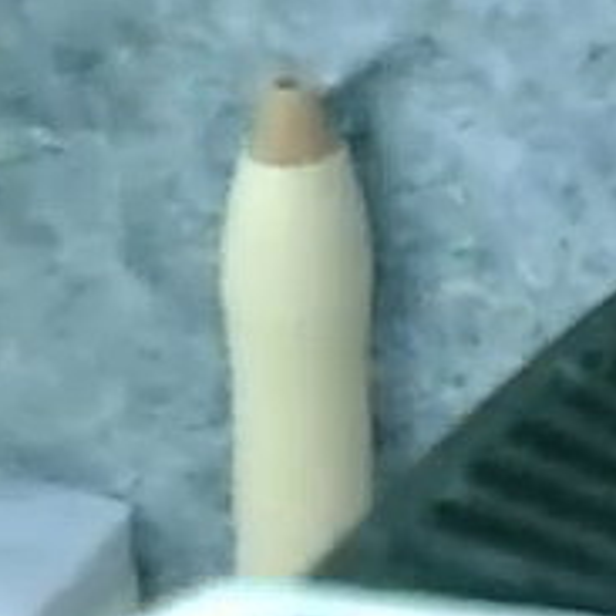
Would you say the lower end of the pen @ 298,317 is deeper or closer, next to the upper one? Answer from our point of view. deeper
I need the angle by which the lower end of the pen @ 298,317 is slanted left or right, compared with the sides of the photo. 1 degree right
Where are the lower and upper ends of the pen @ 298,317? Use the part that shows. 304,573 and 295,78
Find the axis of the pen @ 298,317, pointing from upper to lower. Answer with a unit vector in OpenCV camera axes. (0.06, 0.82, 0.56)
